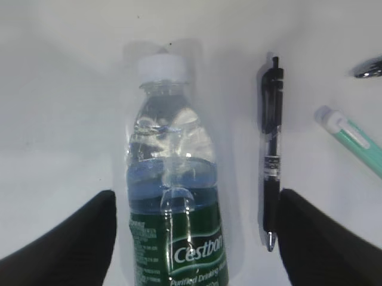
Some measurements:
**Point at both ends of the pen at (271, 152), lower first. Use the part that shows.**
(271, 251) and (272, 57)

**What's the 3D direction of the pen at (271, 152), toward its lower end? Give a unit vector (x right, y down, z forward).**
x=0.00, y=1.00, z=0.05

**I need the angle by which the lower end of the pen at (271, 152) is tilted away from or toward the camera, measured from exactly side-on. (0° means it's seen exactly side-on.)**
Away from the camera by 5 degrees.

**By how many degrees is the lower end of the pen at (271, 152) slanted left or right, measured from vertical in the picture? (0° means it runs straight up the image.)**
0 degrees.

